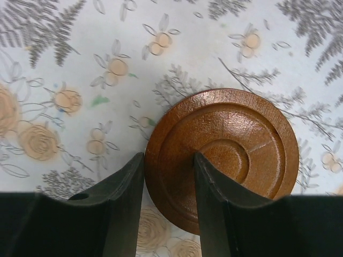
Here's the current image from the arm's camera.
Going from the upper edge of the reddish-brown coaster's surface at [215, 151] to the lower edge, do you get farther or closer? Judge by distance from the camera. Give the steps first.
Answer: Normal (right, down, forward): [-0.02, 0.15, -0.99]
Result: Farther.
